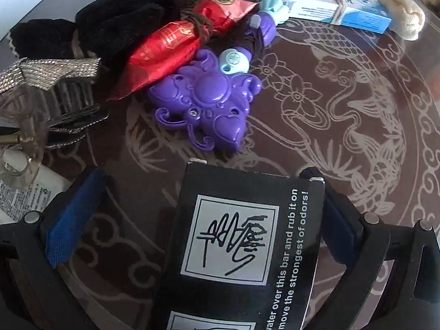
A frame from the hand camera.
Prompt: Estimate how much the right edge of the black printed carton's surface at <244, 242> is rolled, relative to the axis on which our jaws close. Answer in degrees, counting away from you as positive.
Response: 0

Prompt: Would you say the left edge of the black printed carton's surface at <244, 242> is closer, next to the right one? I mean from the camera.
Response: yes

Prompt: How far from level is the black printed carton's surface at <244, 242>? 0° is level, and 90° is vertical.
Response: 1°

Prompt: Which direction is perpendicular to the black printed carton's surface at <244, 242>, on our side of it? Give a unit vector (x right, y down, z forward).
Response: (0.07, -0.28, -0.96)

